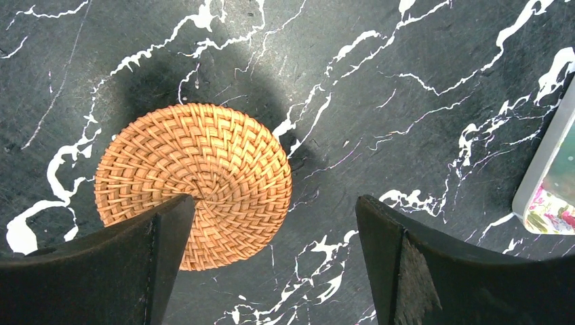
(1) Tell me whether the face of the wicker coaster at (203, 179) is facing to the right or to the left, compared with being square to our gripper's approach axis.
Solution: right
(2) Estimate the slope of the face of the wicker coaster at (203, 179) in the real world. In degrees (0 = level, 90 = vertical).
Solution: 8 degrees
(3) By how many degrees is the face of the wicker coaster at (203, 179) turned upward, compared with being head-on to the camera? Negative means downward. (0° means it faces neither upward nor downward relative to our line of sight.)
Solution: -27
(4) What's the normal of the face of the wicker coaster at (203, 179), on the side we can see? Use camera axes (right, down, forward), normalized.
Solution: (0.14, 0.40, -0.91)
